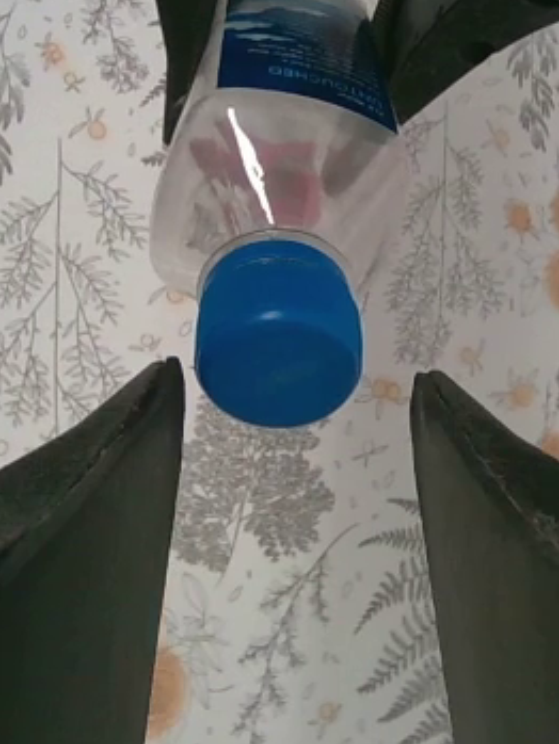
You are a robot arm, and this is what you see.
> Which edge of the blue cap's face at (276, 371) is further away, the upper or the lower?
The lower edge
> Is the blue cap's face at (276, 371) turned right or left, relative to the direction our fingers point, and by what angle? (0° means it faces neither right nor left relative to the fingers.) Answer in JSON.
{"direction": "right", "degrees": 6}
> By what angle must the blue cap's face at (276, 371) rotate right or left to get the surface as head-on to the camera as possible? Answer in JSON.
{"turn": "left", "degrees": 4}
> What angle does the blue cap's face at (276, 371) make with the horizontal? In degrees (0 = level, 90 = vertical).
42 degrees
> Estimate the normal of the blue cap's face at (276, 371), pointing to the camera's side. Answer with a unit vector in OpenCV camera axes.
[0.06, 0.61, -0.79]
